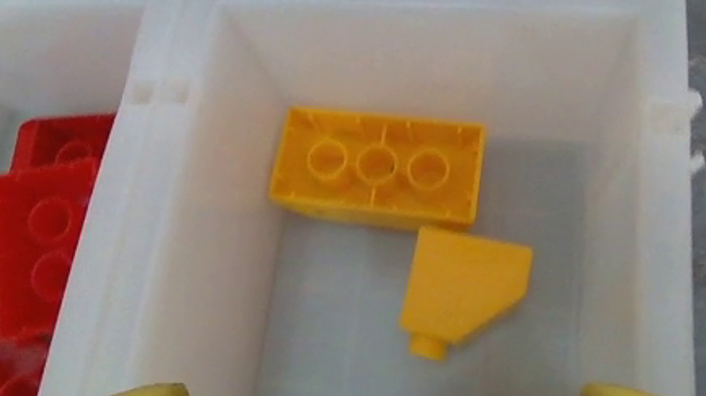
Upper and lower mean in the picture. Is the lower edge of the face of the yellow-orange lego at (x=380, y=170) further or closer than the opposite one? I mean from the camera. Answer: closer
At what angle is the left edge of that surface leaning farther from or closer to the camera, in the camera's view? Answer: farther by 7°
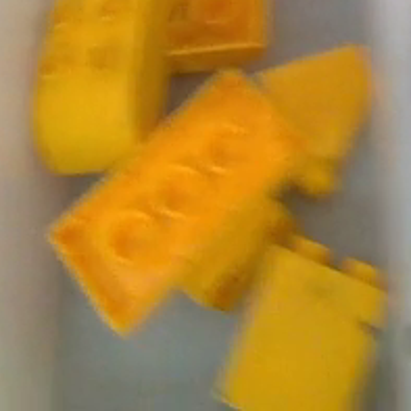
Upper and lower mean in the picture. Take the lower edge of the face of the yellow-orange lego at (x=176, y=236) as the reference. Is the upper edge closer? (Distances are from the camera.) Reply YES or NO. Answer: NO
